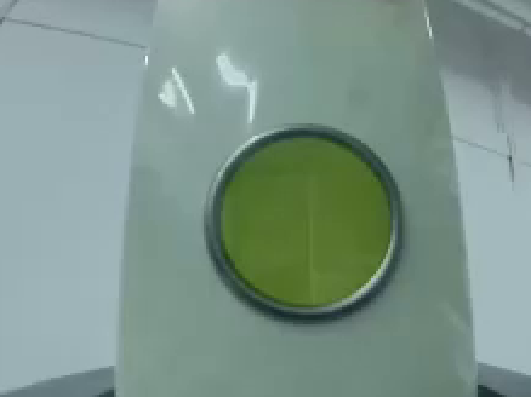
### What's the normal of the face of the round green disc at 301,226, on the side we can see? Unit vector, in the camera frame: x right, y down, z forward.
[-0.02, -0.28, -0.96]

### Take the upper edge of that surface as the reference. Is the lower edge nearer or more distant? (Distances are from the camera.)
nearer

